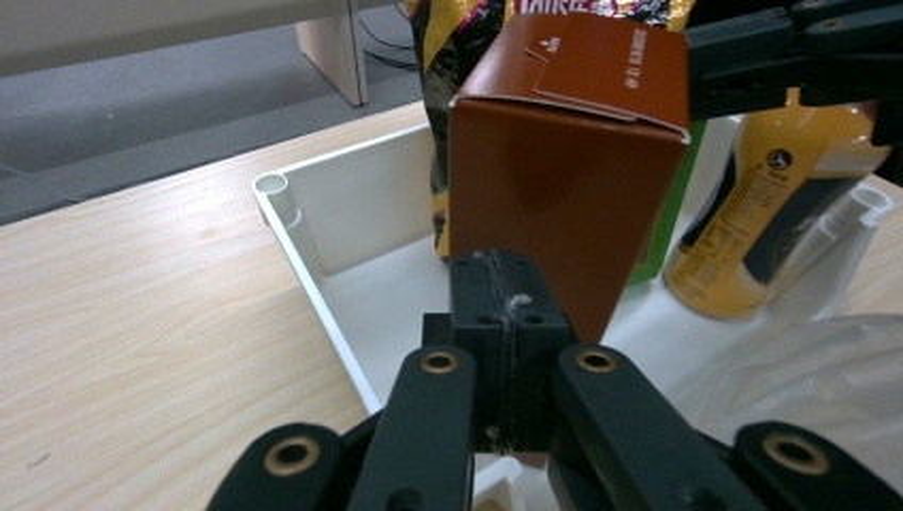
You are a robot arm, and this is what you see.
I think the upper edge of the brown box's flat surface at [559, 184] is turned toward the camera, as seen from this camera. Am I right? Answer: Yes.
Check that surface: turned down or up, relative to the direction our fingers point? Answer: Down.
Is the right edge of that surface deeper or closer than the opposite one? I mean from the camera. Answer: Closer.
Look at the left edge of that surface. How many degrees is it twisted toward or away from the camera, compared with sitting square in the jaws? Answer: Away by 20°.
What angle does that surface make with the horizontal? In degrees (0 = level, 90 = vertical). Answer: 85°.
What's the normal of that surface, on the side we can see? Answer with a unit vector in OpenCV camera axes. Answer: (-0.34, 0.73, -0.59)
